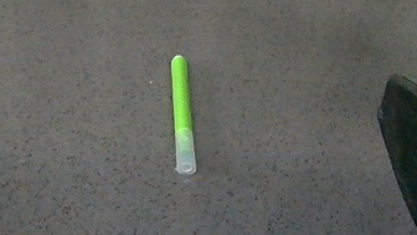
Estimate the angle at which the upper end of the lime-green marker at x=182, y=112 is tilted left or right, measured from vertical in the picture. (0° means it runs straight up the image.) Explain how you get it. Ends: upper x=178, y=55; lower x=185, y=173
Result: Left by 4°
